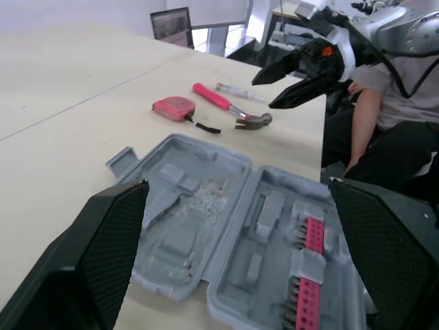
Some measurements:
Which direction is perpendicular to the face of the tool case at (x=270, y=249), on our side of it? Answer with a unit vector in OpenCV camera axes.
(0.10, -0.79, -0.61)
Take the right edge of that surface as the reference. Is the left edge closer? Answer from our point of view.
yes
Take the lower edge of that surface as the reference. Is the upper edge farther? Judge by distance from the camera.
yes
